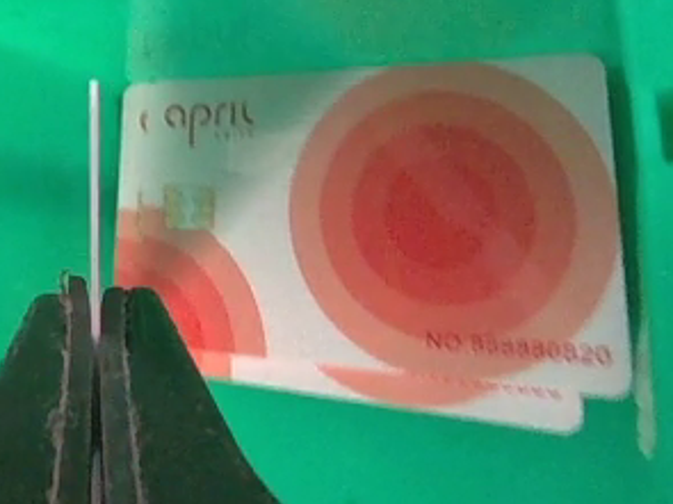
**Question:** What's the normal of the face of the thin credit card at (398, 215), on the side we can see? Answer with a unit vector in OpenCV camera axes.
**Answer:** (-0.31, -0.04, -0.95)

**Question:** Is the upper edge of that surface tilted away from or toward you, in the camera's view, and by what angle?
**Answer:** away by 4 degrees

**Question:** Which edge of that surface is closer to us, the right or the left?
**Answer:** right

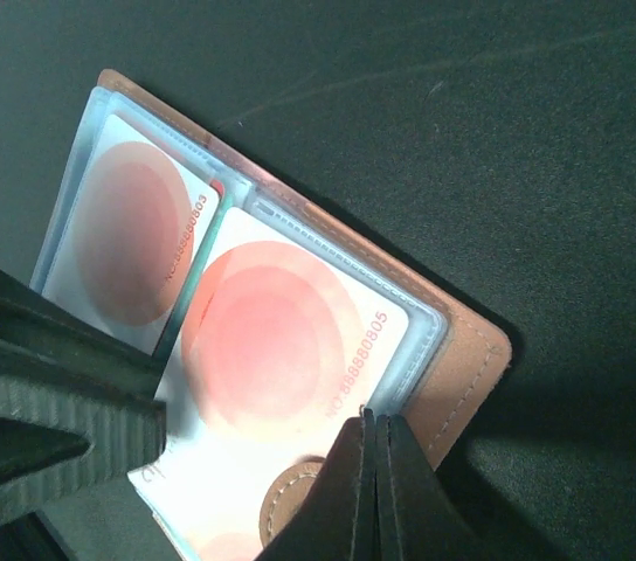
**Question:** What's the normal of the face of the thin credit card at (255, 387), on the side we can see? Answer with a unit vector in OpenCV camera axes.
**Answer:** (-0.53, -0.02, -0.84)

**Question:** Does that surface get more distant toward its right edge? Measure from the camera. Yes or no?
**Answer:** no

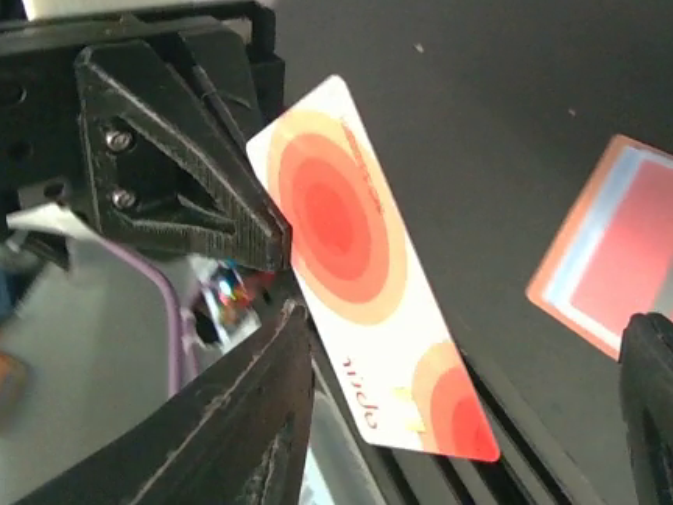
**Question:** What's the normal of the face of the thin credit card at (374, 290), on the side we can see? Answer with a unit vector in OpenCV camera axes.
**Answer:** (-0.79, 0.35, -0.51)

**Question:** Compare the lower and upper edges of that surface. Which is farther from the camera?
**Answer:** lower

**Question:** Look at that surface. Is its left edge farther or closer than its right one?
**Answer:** farther

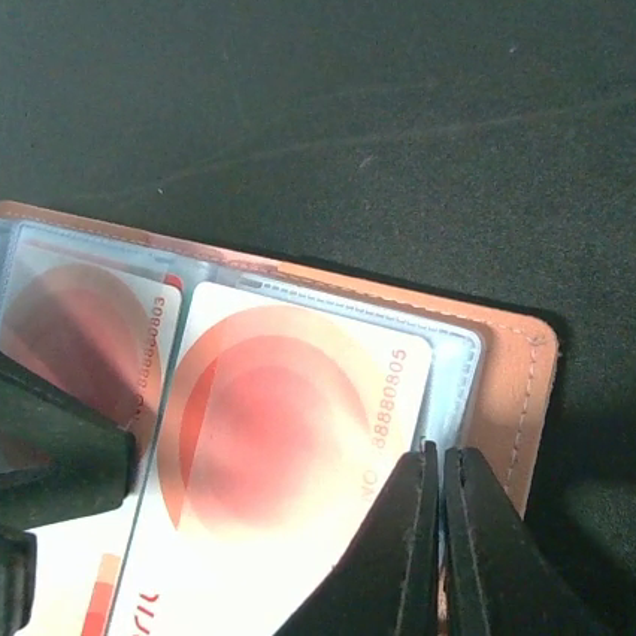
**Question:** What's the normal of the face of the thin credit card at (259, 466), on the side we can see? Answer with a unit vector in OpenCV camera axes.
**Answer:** (-0.54, -0.08, -0.84)

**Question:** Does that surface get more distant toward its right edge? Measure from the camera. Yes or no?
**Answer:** no

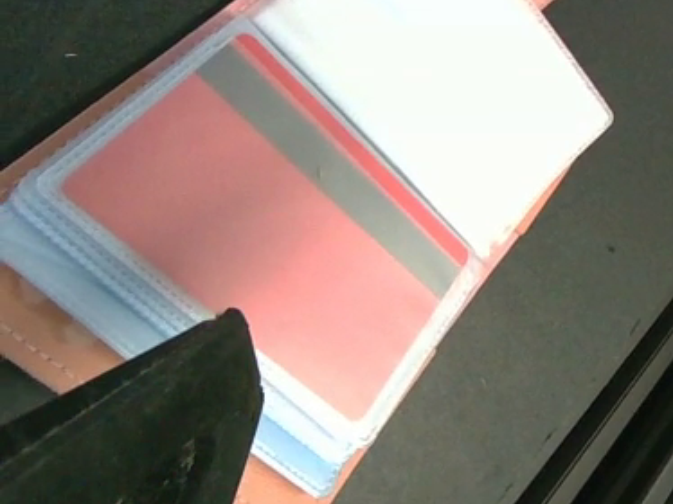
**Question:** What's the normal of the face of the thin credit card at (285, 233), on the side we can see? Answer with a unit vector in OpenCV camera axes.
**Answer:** (0.39, -0.03, -0.92)

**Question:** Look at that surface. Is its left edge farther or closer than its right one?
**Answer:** closer

